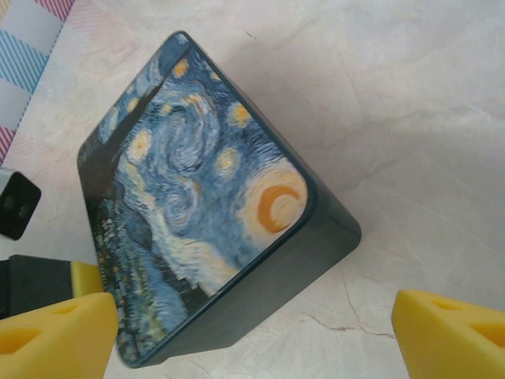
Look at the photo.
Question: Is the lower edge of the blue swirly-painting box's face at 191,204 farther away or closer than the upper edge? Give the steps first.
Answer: Normal (right, down, forward): (-0.54, -0.29, -0.79)
Result: Closer

